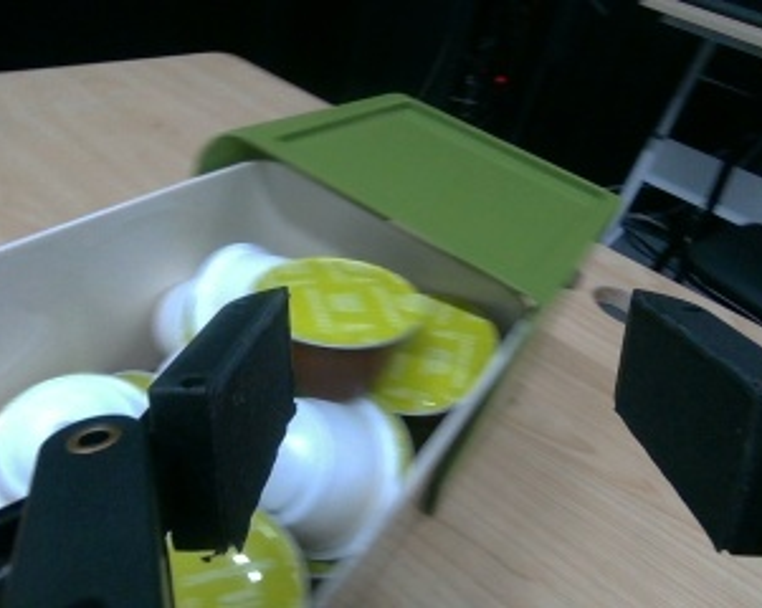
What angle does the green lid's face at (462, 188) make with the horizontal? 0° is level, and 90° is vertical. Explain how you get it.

Normal (right, down, forward): x=0.23, y=-0.77, z=-0.59
Up: x=0.22, y=-0.77, z=-0.60
Result: 1 degree.

